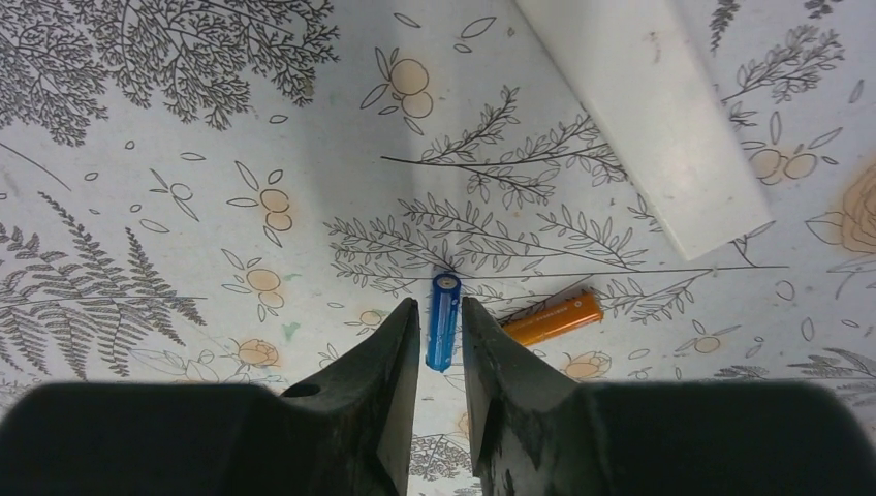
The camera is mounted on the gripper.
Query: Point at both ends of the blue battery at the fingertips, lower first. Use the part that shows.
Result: 437,371 and 449,274
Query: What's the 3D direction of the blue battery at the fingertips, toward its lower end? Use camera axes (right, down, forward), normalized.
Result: [-0.09, 0.90, 0.42]
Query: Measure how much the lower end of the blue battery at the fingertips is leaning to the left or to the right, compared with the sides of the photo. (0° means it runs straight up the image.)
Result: 7° left
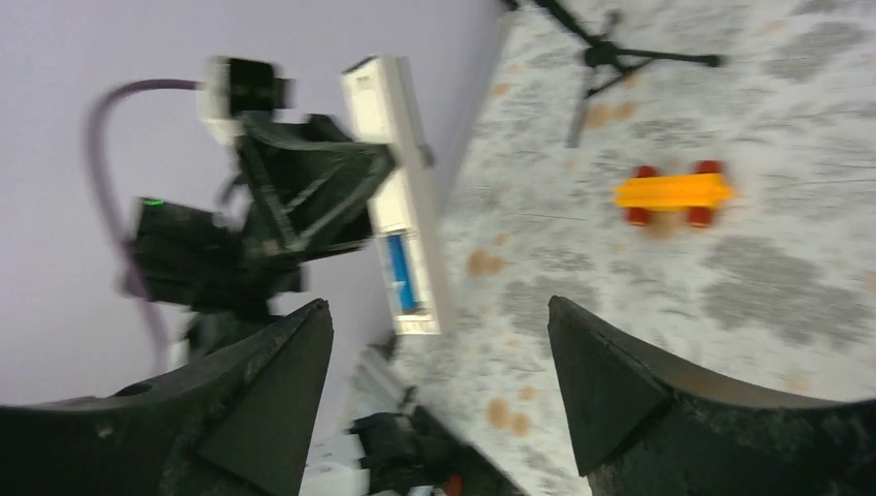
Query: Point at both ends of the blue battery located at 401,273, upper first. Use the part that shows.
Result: 394,234 and 408,312
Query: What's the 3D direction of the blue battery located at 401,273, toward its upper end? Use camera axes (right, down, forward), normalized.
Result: [-0.18, -0.98, -0.07]
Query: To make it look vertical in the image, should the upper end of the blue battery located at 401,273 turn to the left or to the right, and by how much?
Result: turn it 11° right
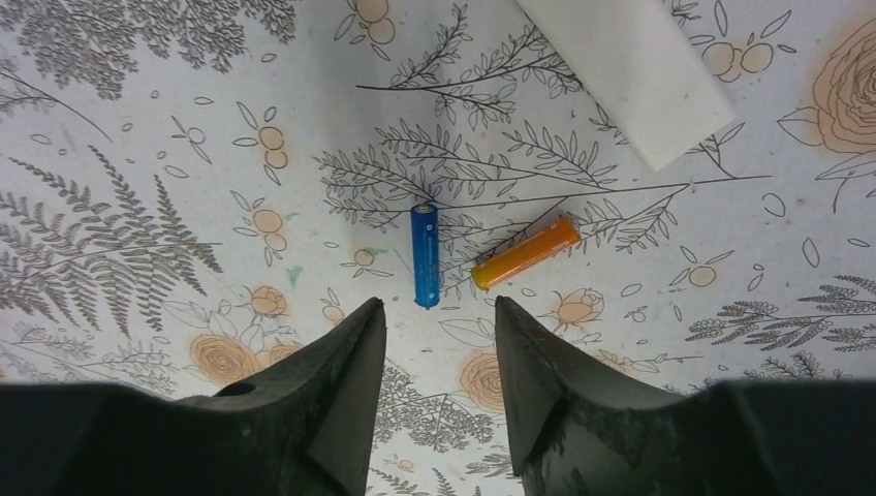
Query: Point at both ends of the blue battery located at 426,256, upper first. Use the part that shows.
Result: 423,203 and 428,308
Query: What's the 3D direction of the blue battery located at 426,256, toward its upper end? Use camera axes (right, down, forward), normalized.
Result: [-0.02, -0.88, -0.48]
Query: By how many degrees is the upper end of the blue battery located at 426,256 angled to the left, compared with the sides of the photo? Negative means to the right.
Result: 2
